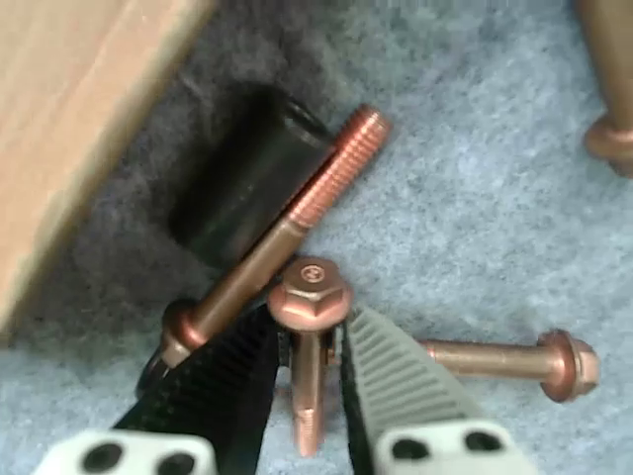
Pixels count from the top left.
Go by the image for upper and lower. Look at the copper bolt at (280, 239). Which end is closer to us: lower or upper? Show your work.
Ends: lower (168, 365); upper (386, 118)
Axis, upper to lower (right, down, forward): [-0.64, 0.70, 0.31]
Result: upper
